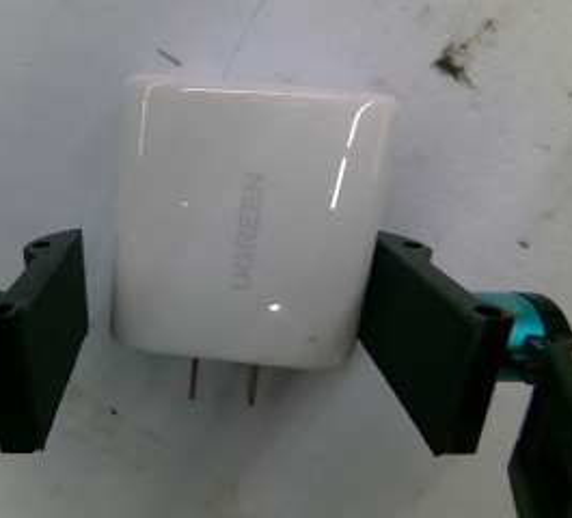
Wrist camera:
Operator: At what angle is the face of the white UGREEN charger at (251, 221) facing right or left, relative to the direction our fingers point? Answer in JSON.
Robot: {"direction": "left", "degrees": 4}
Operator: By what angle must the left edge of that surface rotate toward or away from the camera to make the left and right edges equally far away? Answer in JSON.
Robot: {"turn": "away", "degrees": 4}
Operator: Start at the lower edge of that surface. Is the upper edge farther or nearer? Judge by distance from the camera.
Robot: Nearer
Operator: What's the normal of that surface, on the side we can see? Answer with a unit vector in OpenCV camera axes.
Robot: [0.14, 0.23, -0.96]
